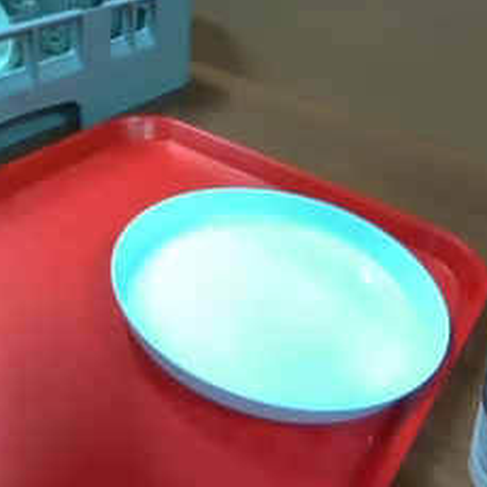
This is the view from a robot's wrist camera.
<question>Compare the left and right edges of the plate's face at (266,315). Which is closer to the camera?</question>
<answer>Left</answer>
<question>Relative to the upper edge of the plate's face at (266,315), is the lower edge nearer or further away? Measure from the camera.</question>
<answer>Nearer</answer>
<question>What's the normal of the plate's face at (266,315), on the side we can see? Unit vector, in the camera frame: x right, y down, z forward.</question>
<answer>x=0.15, y=-0.80, z=-0.58</answer>
